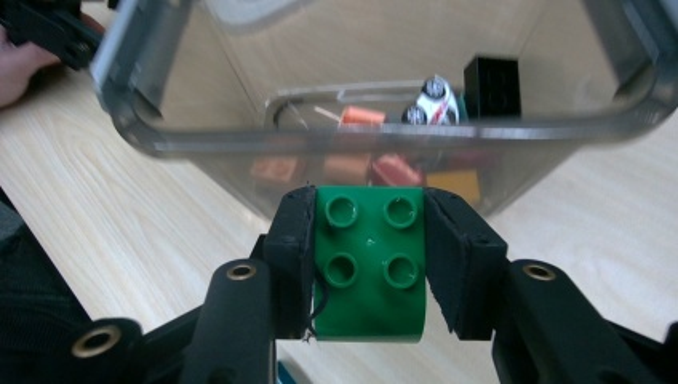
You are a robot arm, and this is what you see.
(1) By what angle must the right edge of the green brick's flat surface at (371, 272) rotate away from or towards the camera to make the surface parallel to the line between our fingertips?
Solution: turn it 1° away from the camera
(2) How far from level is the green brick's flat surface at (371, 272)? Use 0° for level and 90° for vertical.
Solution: 15°
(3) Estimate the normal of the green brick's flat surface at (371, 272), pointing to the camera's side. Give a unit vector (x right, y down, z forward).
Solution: [-0.01, -0.21, -0.98]
